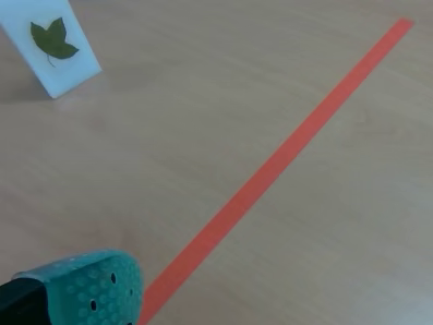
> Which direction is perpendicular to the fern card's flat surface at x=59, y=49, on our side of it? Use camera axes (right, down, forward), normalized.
x=0.69, y=0.37, z=-0.62
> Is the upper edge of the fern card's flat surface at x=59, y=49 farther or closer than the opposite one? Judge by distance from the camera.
Closer
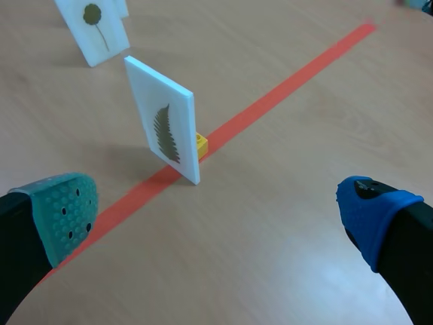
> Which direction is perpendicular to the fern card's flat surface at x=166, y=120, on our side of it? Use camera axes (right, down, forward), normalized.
x=-0.63, y=0.63, z=-0.46
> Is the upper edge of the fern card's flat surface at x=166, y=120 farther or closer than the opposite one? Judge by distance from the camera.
Closer
